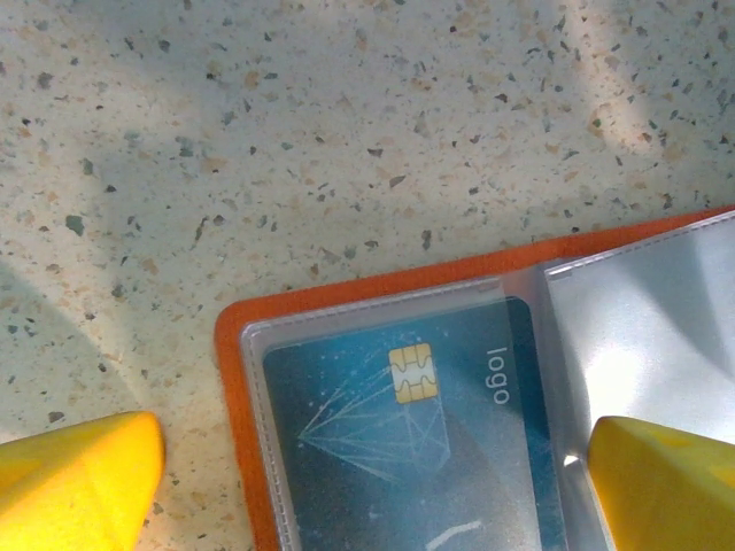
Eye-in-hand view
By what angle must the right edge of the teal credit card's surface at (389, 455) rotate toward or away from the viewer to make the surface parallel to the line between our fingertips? Turn it 5° toward the viewer
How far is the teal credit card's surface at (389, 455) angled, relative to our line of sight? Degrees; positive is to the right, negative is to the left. 7
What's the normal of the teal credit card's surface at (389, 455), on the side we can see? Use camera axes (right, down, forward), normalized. [0.06, 0.04, -1.00]
